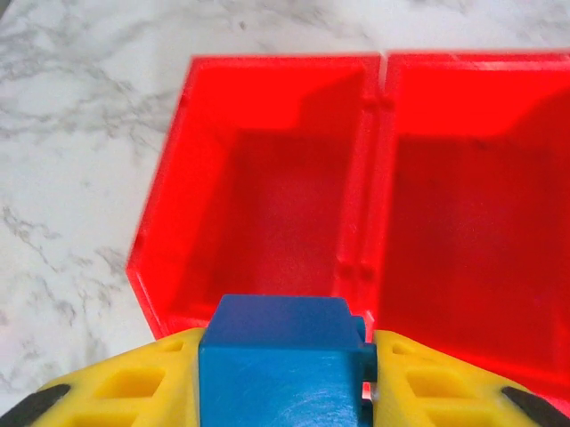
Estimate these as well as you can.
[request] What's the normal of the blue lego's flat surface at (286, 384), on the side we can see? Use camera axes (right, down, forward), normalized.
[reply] [-0.02, 0.12, -0.99]
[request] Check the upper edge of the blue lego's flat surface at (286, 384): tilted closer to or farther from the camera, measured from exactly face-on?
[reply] closer
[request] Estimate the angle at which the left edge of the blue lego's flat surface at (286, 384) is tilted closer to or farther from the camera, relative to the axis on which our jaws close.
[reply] 1 degree farther
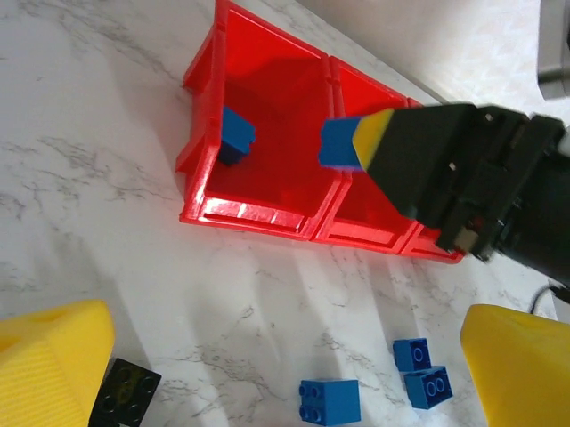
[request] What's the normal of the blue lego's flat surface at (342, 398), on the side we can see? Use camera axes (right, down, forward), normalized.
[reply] [0.56, -0.33, -0.76]
